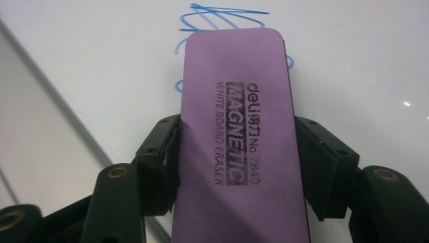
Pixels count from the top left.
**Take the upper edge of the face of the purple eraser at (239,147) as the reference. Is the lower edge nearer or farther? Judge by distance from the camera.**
nearer

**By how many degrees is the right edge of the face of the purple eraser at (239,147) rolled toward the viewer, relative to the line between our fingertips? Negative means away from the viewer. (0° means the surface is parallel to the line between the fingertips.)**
6

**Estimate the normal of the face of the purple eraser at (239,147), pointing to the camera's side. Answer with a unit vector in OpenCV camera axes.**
(-0.09, -0.33, -0.94)

